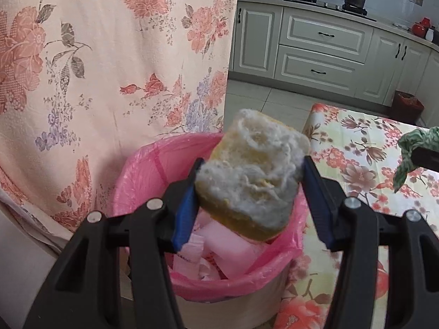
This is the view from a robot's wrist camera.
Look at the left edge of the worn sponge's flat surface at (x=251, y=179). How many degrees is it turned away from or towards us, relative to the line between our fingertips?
6° towards us.
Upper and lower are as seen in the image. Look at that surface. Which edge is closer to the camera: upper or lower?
The lower edge.
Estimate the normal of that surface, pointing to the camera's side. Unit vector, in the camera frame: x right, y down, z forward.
[-0.02, -0.34, -0.94]
